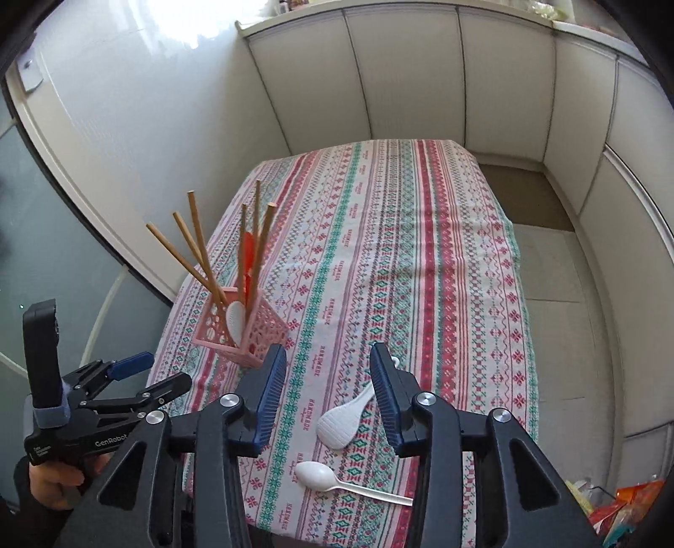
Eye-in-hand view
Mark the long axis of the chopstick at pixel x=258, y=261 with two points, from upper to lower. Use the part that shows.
x=272, y=202 and x=247, y=320
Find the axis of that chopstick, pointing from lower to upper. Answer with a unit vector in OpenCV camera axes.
x=0.34, y=-0.77, z=-0.54
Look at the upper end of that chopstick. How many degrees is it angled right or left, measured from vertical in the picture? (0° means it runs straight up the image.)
12° right.
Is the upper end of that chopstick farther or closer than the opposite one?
Closer.
